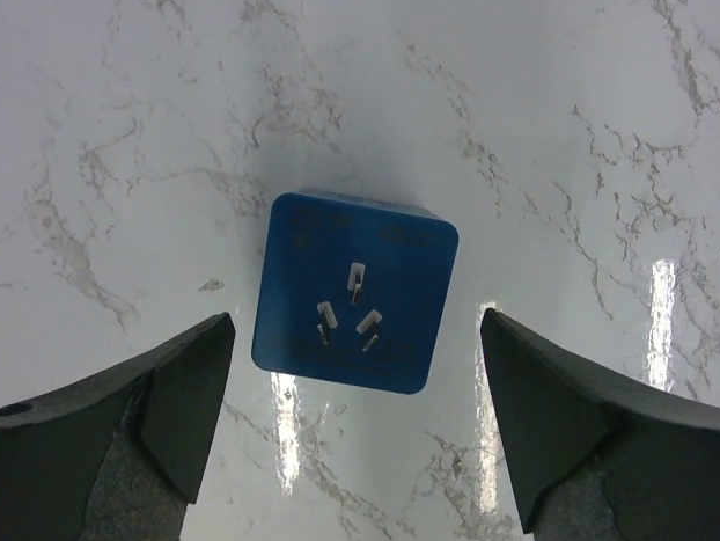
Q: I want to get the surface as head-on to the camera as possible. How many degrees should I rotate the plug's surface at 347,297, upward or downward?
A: turn it up by 15°
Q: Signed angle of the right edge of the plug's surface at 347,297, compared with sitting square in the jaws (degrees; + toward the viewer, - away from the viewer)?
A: -1
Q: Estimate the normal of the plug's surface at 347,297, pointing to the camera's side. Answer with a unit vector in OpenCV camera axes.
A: (0.02, 0.20, -0.98)
